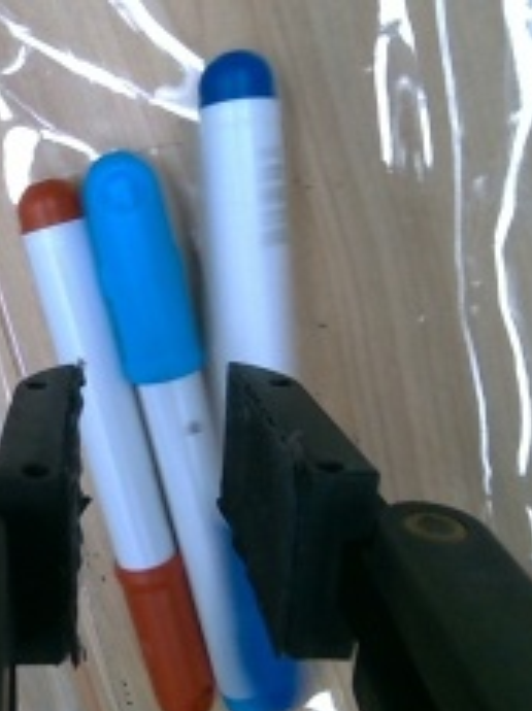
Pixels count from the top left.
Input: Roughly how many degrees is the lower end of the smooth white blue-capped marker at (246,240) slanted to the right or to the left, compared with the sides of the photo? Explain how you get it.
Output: Ends: lower (255,414); upper (235,52)
Result: To the right by 3°.
